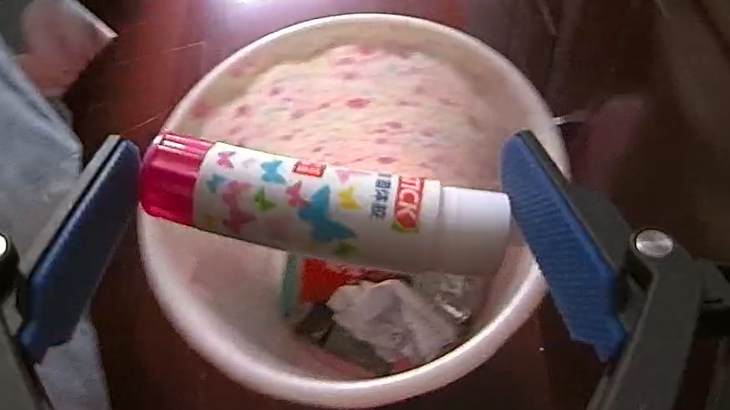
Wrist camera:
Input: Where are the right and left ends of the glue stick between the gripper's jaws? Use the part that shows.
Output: (512, 243) and (142, 164)
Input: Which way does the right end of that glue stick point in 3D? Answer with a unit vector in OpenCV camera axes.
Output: (0.98, 0.20, -0.03)
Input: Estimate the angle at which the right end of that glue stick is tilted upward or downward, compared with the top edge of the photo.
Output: 12 degrees down
